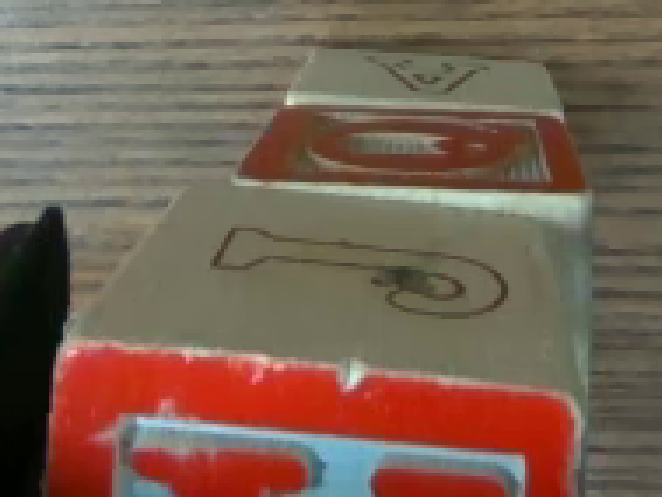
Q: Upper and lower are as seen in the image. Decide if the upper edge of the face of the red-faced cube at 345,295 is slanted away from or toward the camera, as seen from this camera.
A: Away from the camera.
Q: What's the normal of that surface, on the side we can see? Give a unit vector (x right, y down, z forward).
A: [0.07, -0.93, -0.36]
